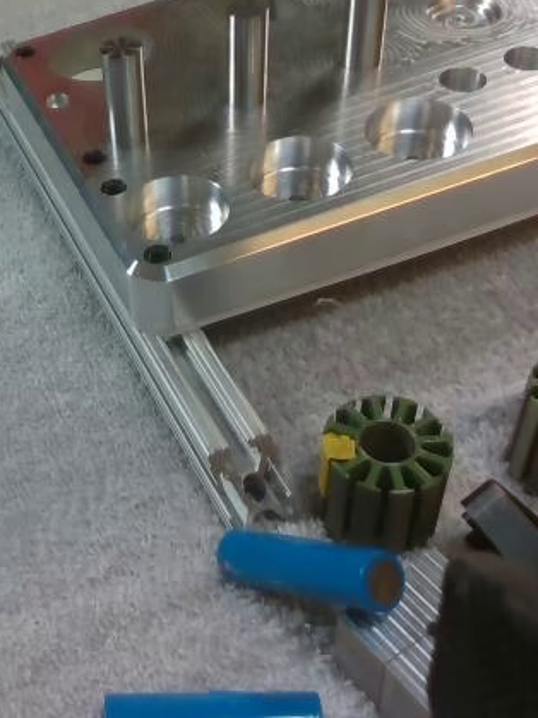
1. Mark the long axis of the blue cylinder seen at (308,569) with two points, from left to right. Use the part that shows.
(217,552) and (403,587)
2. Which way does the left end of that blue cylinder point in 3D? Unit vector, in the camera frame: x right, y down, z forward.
x=-0.76, y=0.02, z=0.65
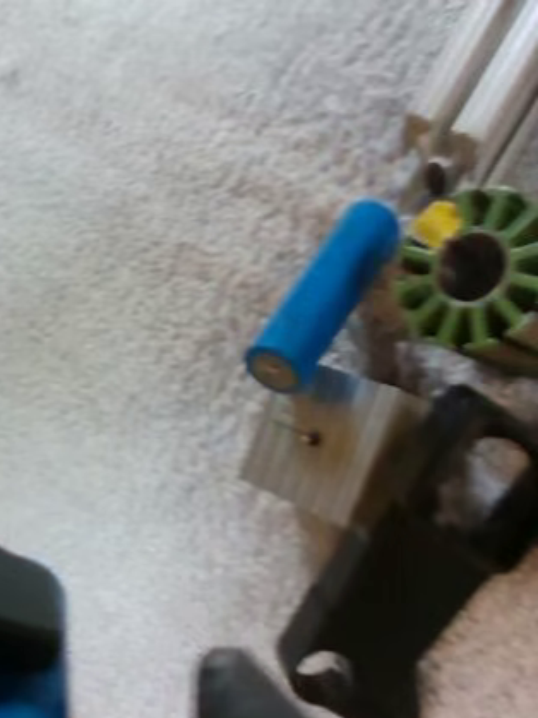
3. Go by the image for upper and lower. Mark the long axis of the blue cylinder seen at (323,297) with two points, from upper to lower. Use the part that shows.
(386,204) and (264,385)
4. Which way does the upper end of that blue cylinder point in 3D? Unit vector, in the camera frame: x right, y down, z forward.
x=0.49, y=-0.76, z=0.42
